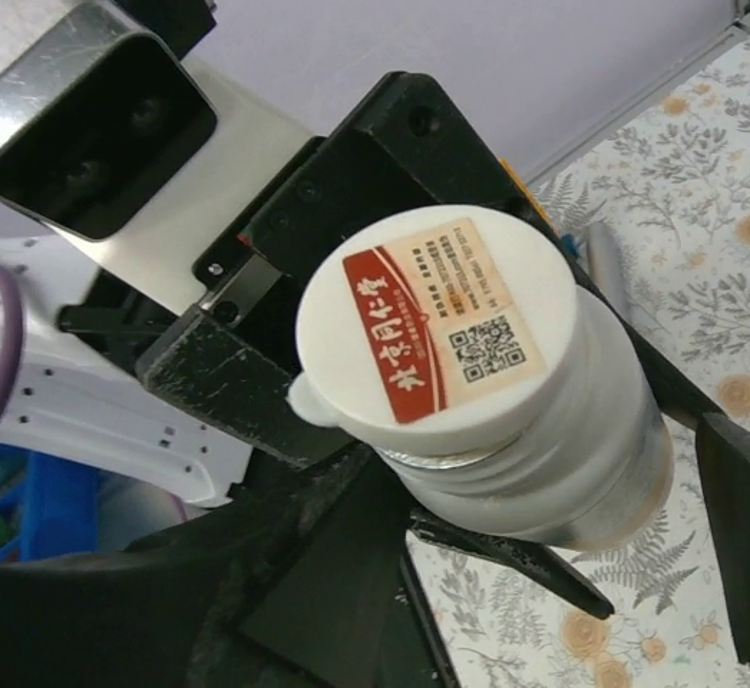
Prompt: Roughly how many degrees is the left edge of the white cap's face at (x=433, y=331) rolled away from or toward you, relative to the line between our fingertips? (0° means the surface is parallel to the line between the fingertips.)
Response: 1 degree toward me

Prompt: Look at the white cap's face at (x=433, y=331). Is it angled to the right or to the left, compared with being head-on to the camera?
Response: To the left

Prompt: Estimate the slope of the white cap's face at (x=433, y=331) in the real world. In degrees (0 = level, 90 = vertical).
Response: 21 degrees

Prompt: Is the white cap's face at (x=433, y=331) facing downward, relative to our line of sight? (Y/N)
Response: N

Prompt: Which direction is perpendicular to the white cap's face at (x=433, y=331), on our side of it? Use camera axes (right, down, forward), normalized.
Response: (-0.25, -0.48, -0.84)

